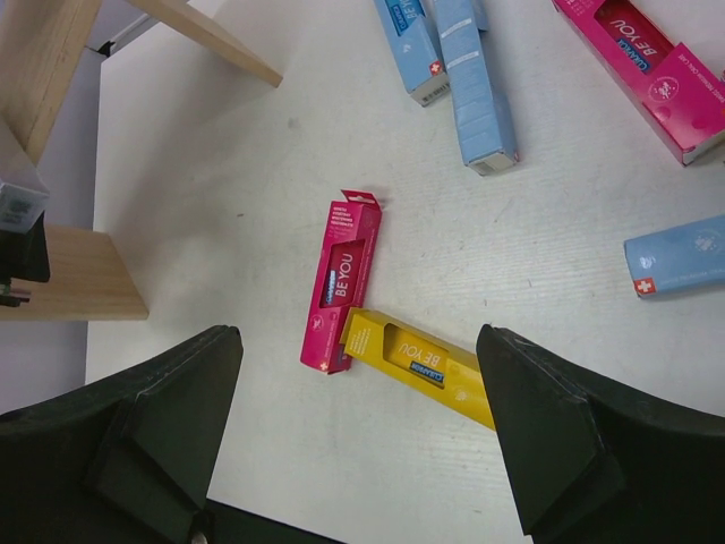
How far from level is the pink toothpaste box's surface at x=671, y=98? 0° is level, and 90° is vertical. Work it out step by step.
Normal (right, down, forward): x=-0.64, y=-0.06, z=-0.77
Up: x=-0.57, y=-0.09, z=-0.82
Result: 5°
